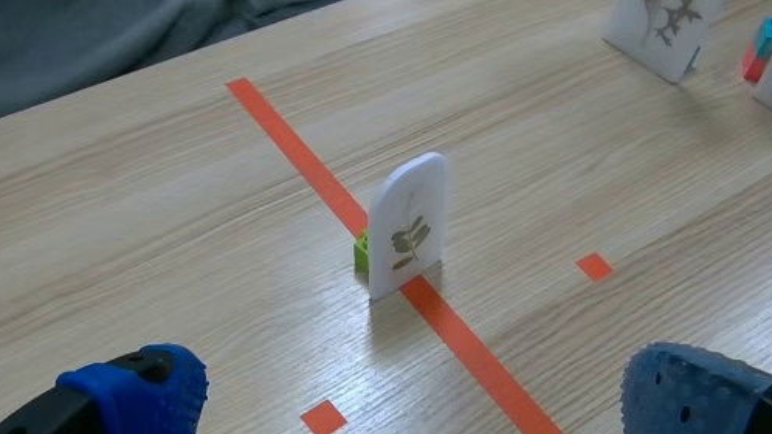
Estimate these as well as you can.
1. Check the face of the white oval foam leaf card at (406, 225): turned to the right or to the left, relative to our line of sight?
right
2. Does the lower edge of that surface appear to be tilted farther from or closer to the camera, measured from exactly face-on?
farther
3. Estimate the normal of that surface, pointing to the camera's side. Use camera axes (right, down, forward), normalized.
(0.62, 0.53, -0.57)
